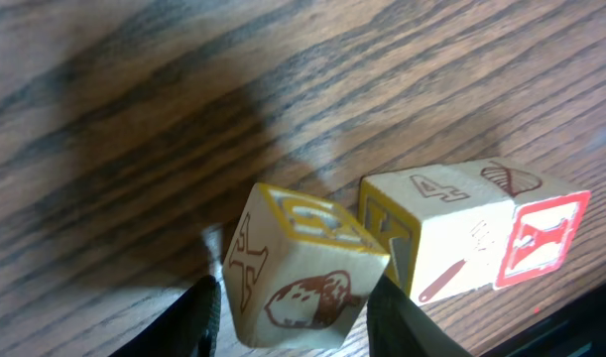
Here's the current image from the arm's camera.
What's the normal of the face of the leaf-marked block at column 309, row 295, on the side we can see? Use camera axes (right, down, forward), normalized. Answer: (0.29, 0.33, -0.90)
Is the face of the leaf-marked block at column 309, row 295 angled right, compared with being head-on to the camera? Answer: Yes
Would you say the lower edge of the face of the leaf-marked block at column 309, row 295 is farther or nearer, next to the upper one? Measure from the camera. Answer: Farther
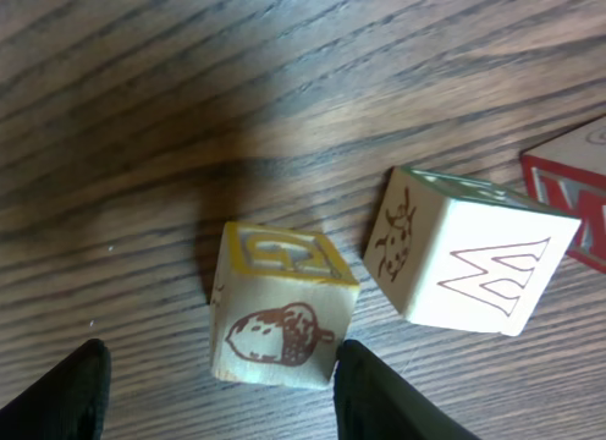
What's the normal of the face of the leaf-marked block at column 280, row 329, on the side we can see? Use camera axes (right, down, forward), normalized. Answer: (0.22, 0.27, -0.94)
